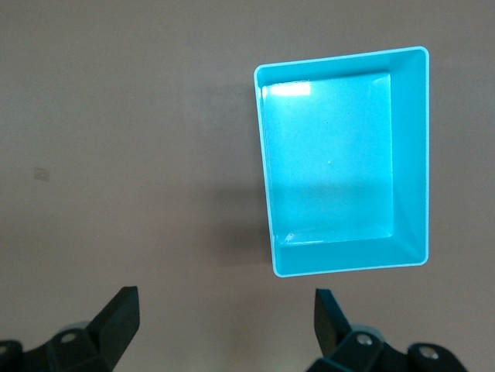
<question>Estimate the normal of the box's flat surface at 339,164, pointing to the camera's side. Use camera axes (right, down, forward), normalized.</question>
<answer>x=-0.04, y=0.16, z=-0.99</answer>
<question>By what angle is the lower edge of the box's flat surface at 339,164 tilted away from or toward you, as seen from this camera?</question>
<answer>away by 6 degrees</answer>
